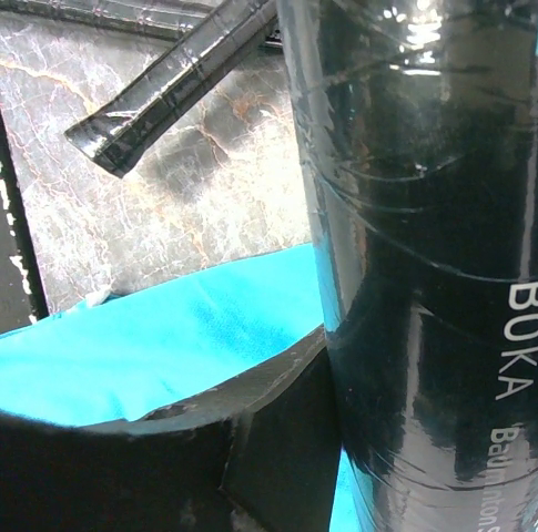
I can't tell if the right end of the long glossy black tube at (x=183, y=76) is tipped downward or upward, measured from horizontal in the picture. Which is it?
Upward
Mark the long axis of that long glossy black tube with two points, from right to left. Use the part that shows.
(x=273, y=1) and (x=87, y=156)
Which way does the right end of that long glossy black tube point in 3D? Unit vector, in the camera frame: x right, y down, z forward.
[0.69, -0.72, -0.10]
